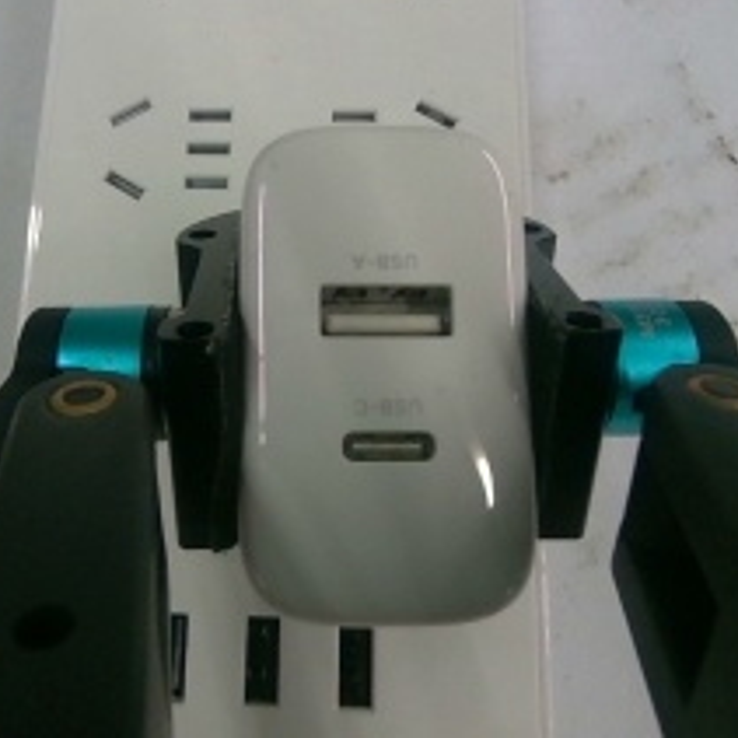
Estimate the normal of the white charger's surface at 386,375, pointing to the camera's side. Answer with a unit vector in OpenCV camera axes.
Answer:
x=0.09, y=-0.12, z=-0.99
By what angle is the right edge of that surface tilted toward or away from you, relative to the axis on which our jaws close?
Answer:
toward by 1 deg
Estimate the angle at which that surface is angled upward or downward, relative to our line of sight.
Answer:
up by 6 deg
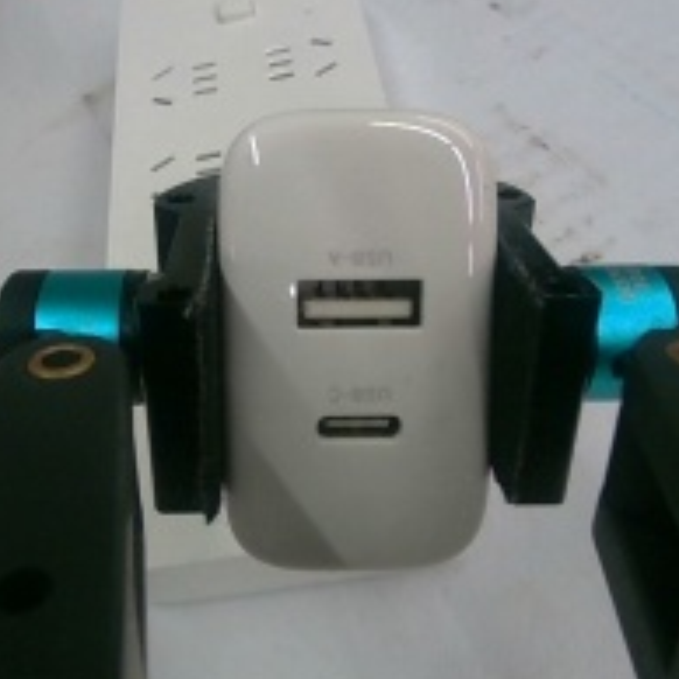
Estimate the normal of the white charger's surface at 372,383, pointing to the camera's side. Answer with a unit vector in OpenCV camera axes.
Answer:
x=0.04, y=0.15, z=-0.99
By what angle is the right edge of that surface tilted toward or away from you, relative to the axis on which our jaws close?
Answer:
toward by 3 deg
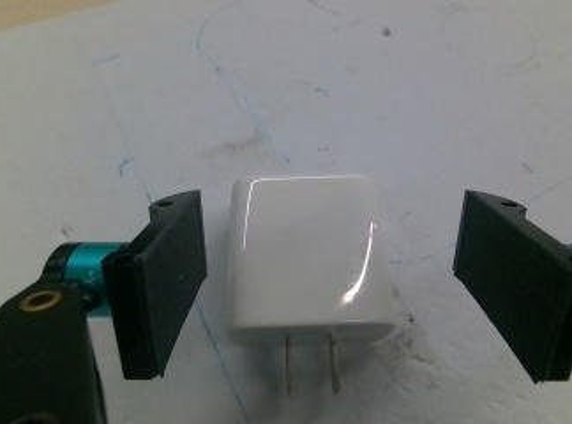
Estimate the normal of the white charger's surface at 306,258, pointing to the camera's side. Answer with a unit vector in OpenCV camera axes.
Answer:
x=-0.01, y=-0.51, z=-0.86
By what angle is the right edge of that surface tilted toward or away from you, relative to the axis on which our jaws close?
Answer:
away by 1 deg
